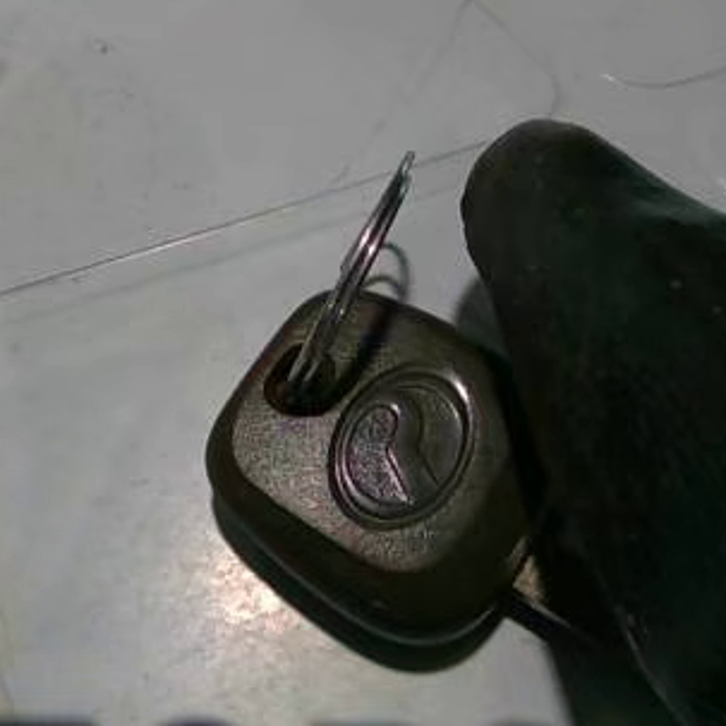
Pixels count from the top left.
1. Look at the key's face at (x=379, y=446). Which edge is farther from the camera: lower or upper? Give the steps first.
Normal (right, down, forward): [0.01, -0.42, -0.91]
Result: The upper edge.
